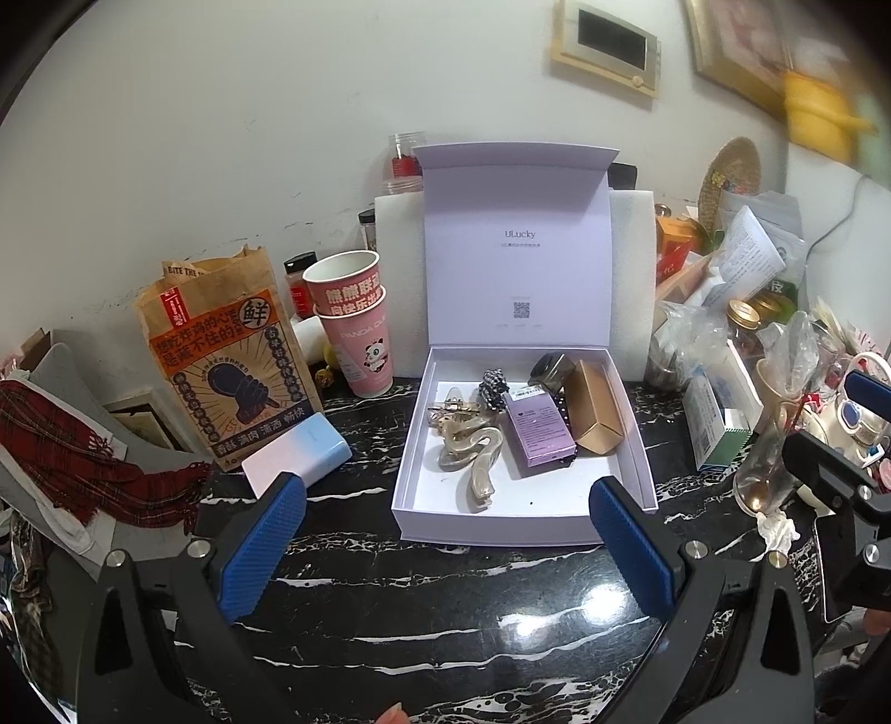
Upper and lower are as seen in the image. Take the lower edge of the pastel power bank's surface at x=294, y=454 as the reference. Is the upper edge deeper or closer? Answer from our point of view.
deeper
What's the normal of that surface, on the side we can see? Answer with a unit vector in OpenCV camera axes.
[-0.07, -0.77, -0.64]
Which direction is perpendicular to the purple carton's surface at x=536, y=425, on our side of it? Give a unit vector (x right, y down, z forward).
[-0.12, -0.75, -0.65]
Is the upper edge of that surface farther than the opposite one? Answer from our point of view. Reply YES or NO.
YES
